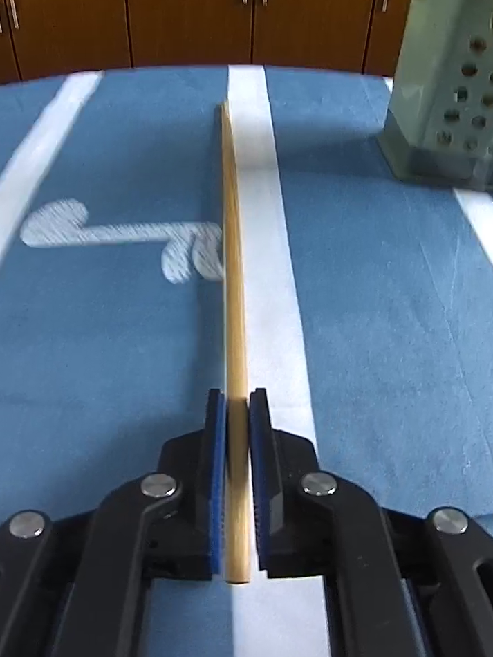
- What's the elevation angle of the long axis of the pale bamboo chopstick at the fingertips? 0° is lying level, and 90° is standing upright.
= 4°
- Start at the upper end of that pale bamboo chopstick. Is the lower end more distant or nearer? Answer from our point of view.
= Nearer
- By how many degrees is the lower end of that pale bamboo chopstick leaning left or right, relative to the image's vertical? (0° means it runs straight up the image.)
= 2° right
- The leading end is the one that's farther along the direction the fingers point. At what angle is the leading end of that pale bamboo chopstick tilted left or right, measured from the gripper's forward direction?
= 2° left
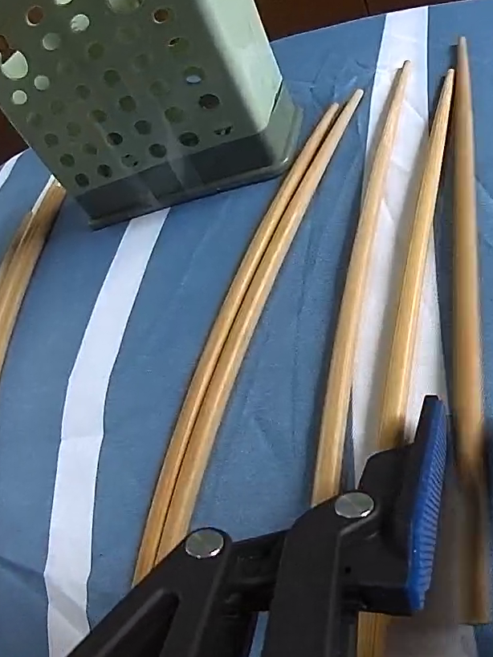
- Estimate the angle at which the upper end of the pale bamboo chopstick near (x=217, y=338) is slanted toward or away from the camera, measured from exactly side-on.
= 25° away from the camera
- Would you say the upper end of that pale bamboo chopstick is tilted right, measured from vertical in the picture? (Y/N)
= Y
